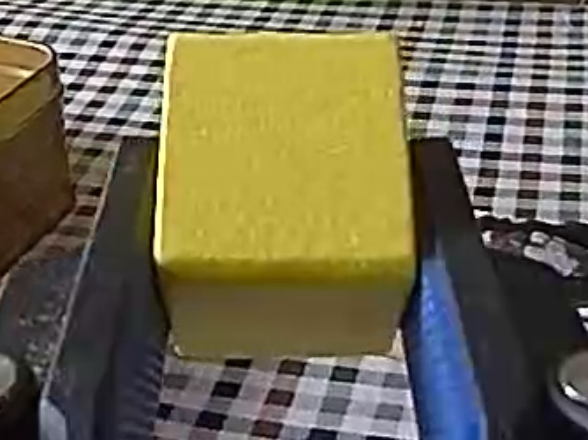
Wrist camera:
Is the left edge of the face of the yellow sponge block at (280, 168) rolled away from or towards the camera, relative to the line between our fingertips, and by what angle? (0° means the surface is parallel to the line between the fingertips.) away by 1°
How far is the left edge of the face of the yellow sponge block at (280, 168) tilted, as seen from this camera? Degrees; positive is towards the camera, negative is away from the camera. -1
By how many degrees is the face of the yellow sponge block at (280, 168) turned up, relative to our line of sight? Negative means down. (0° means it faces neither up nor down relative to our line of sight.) 25
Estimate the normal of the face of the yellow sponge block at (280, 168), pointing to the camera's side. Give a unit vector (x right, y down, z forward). (0.00, -0.38, -0.93)
